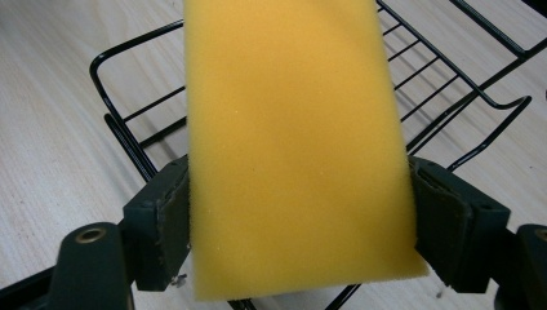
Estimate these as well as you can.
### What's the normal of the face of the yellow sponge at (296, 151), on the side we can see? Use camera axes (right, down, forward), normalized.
x=0.01, y=-0.13, z=-0.99

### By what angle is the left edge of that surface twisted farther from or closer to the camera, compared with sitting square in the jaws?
0 deg.

